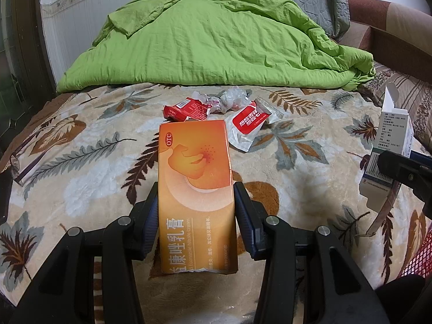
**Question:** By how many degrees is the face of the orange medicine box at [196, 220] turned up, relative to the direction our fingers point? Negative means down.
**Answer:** 41

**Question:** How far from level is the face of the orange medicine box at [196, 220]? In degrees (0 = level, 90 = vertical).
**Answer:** 27°

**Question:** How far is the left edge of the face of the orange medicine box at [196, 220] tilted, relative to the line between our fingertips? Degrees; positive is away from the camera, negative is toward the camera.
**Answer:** 0

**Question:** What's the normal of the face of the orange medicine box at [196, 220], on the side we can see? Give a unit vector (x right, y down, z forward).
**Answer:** x=0.11, y=-0.32, z=-0.94

